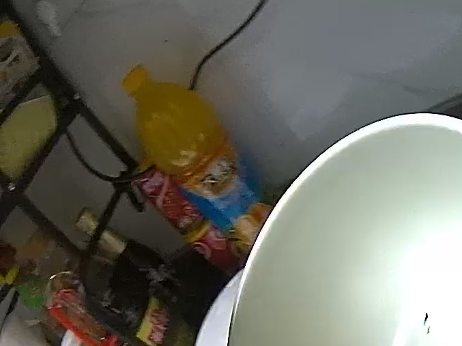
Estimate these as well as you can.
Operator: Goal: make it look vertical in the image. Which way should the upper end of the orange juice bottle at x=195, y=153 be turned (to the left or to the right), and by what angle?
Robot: turn it right by 36°
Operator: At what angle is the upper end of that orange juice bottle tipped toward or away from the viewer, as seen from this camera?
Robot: toward by 8°
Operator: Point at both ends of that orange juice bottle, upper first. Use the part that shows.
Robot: x=135, y=66 and x=262, y=236
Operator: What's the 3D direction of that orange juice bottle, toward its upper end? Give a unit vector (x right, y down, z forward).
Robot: x=-0.63, y=-0.75, z=-0.21
